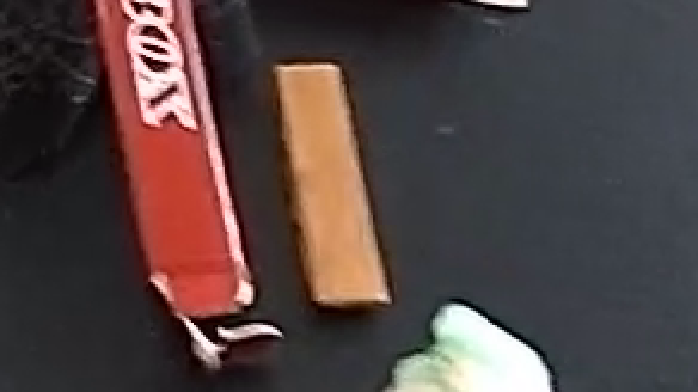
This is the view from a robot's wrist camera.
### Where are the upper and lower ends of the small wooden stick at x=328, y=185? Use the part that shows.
x=308, y=59 and x=349, y=311

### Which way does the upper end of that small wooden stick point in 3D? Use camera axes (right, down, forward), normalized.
x=-0.13, y=-0.73, z=0.68

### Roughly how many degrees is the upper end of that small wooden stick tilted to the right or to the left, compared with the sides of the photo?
9° left

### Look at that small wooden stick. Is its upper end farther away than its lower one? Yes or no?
Yes

